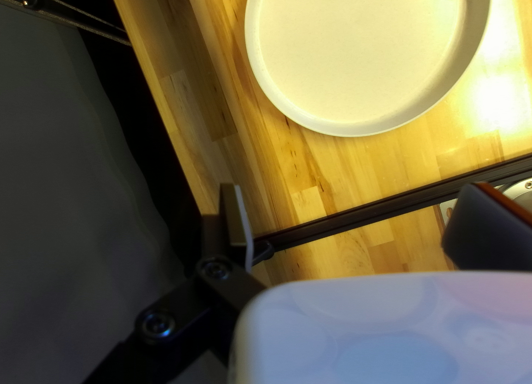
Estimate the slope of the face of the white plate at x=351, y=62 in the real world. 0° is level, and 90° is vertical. 2°
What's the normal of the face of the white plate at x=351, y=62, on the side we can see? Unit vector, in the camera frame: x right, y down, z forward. (0.05, 0.24, -0.97)
